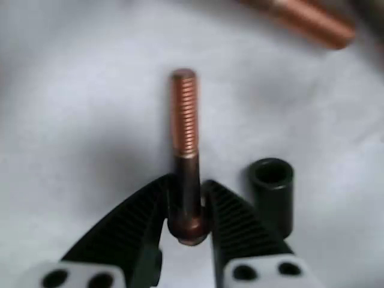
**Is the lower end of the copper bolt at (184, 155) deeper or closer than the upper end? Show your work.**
Ends: lower (185, 245); upper (183, 69)
Axis, upper to lower (right, down, forward): x=0.00, y=0.88, z=0.47
Result: Deeper

